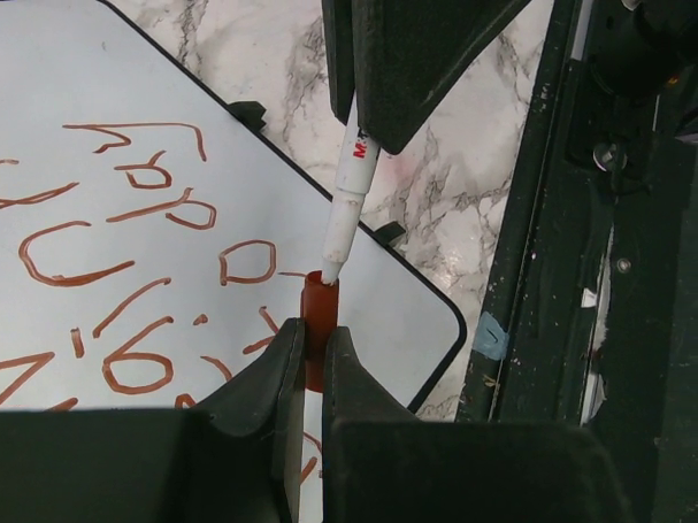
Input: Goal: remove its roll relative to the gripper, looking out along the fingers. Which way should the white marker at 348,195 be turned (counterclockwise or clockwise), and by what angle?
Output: Turn it CCW by 11°
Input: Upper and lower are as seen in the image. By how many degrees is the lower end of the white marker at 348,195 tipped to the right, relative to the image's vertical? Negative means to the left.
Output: -11
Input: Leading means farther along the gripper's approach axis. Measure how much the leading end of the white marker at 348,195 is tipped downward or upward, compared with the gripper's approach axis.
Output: Up by 67°
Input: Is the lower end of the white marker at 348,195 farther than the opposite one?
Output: Yes
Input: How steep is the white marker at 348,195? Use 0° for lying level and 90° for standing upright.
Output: 42°
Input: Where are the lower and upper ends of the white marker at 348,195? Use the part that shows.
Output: 331,285 and 367,98
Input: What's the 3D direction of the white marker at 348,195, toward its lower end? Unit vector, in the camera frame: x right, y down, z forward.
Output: x=-0.18, y=0.89, z=0.41
